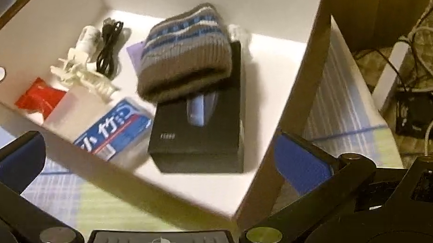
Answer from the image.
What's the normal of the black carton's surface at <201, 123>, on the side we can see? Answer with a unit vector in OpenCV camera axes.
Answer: x=-0.15, y=-0.53, z=-0.84
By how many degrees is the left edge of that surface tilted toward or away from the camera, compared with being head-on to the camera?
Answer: away from the camera by 13 degrees
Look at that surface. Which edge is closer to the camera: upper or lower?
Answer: the lower edge
